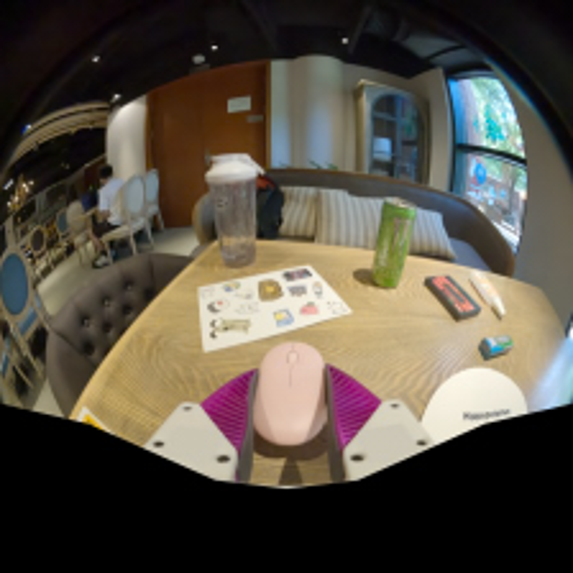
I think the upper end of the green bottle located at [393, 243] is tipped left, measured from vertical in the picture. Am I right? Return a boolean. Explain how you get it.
Ends: upper [401, 199]; lower [382, 287]
Result: false
